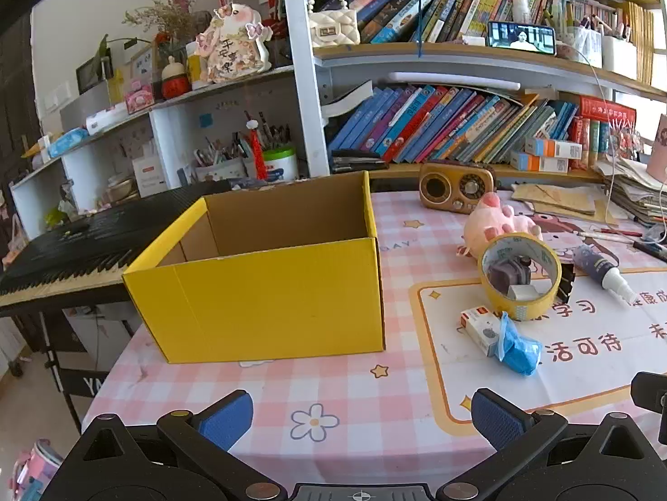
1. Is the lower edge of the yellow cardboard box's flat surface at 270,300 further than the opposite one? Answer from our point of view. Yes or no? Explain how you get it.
Normal (right, down, forward): (-0.06, 0.46, -0.89)
Result: yes
